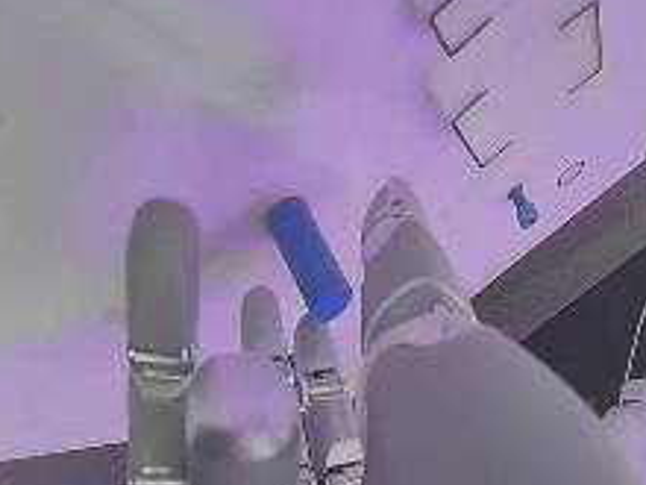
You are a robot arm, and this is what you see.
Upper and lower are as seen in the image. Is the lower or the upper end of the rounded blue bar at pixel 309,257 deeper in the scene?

Upper.

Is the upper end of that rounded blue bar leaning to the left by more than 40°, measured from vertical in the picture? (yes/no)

No.

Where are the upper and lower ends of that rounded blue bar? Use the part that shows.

280,200 and 338,312

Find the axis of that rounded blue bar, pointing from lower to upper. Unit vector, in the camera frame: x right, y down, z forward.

(-0.45, -0.67, 0.59)

